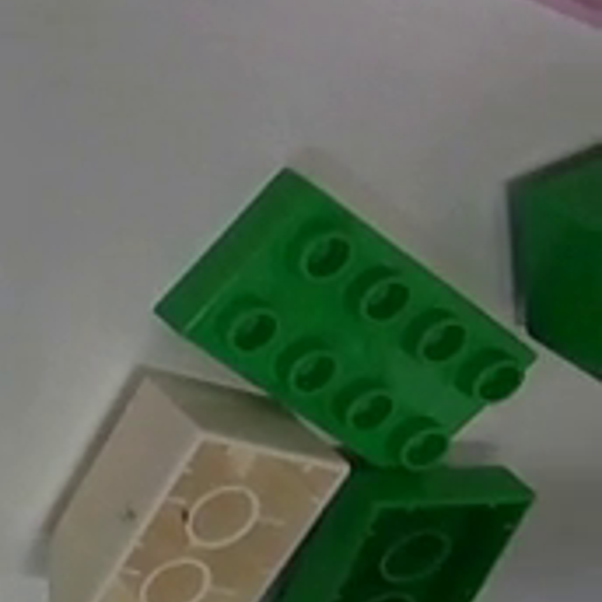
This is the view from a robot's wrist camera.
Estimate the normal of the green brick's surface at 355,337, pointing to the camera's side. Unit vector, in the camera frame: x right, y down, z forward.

x=0.52, y=0.45, z=-0.72

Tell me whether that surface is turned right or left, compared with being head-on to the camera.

Right.

